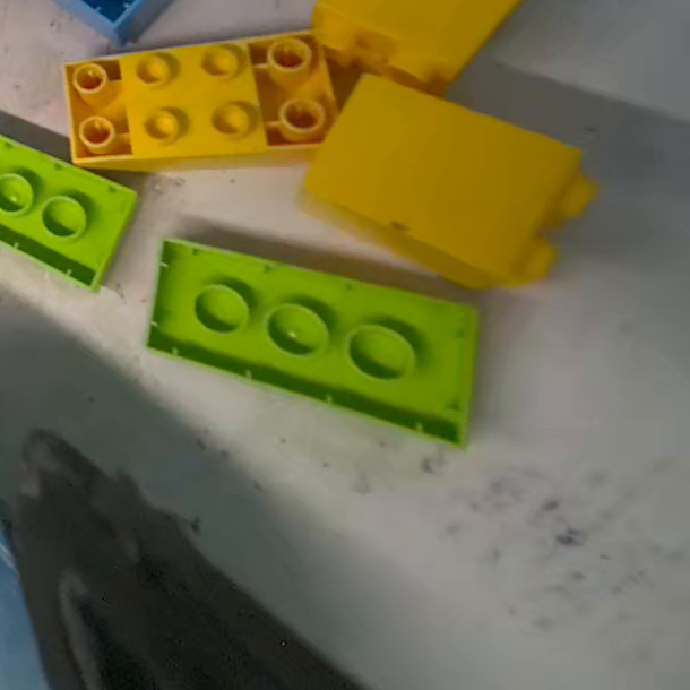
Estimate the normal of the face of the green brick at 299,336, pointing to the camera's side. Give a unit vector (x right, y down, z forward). (0.09, -0.03, -1.00)
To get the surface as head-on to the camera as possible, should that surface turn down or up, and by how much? turn it down by 2°
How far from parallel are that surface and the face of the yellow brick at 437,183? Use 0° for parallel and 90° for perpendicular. 1°
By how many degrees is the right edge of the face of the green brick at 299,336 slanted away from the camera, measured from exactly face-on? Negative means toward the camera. 4
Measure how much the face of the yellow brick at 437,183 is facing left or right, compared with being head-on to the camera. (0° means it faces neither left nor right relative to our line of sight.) right by 9°
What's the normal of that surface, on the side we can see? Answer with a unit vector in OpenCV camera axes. (0.09, -0.05, -0.99)
